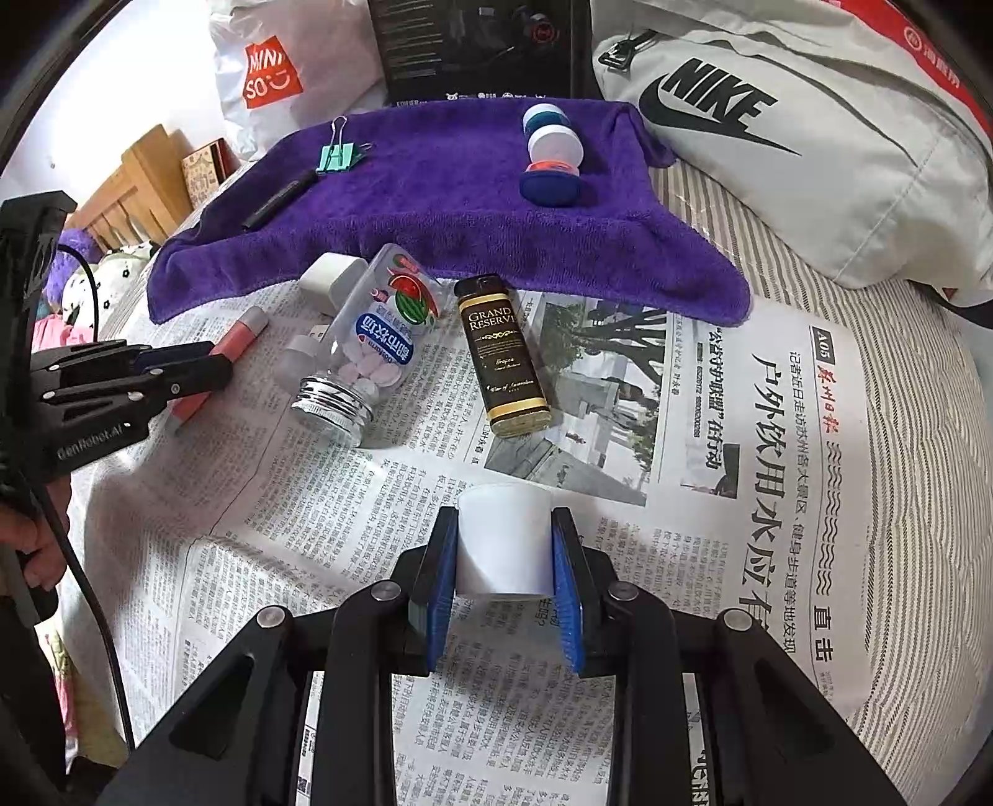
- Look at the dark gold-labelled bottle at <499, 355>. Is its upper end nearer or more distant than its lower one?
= more distant
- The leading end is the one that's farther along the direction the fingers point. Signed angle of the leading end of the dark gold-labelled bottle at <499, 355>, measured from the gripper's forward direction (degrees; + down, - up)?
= -49
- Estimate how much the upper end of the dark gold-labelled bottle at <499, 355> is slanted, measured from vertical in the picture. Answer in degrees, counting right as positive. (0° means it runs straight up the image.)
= -17
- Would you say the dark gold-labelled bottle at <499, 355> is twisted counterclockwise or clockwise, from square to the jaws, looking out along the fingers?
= counterclockwise
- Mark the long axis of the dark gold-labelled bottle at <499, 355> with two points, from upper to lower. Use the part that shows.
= <475, 275> and <523, 434>
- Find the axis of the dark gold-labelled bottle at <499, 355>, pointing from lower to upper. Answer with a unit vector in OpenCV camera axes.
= x=-0.23, y=-0.85, z=0.47
